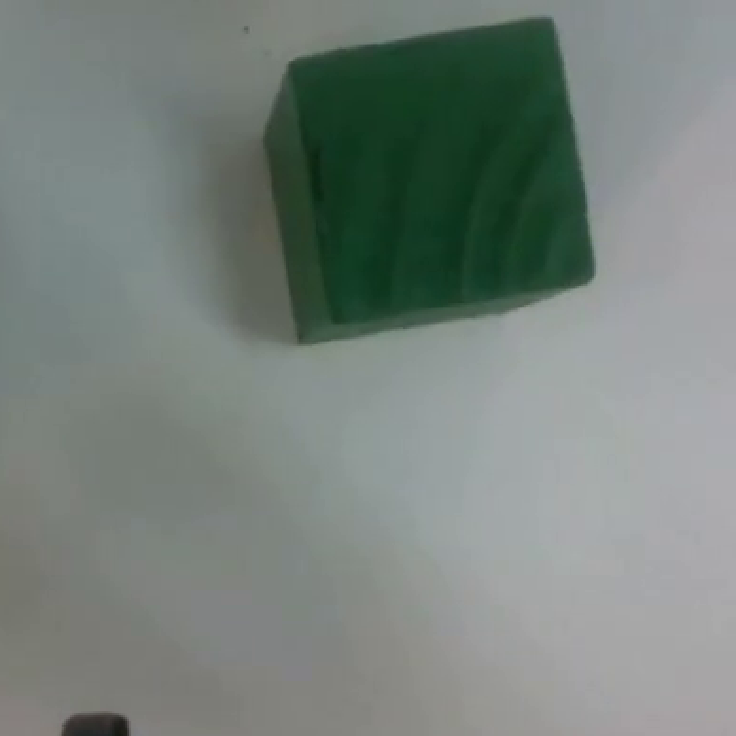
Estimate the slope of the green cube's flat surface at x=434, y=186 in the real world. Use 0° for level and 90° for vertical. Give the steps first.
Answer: Normal (right, down, forward): [0.17, -0.07, -0.98]
Up: [0.18, -0.07, -0.98]
Result: 1 degree
